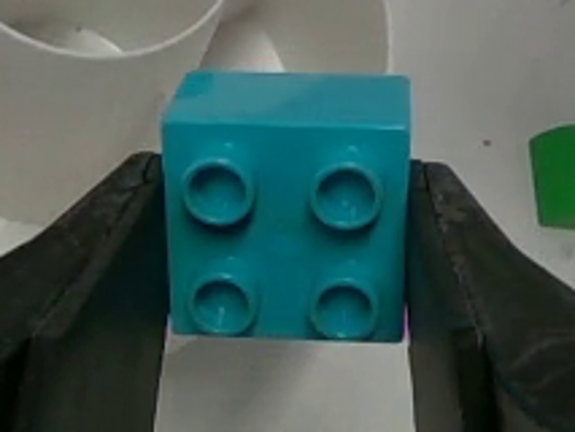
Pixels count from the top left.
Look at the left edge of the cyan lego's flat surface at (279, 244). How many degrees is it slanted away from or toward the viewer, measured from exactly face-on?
away by 6°
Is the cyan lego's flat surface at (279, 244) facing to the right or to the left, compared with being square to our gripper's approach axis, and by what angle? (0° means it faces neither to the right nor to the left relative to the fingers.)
left by 3°
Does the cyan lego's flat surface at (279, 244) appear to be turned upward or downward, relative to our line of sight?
down
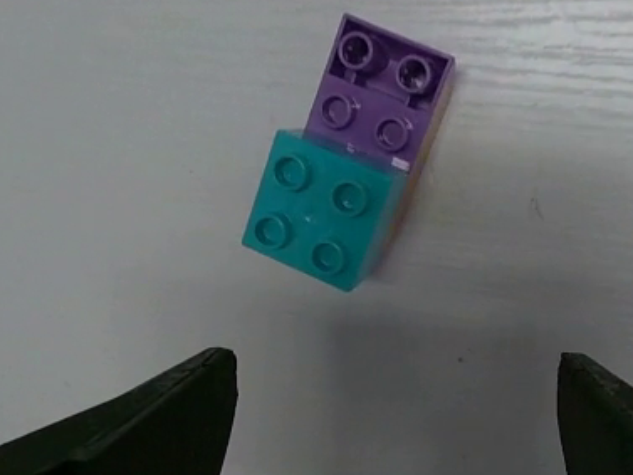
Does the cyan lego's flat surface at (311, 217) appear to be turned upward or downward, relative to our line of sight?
down
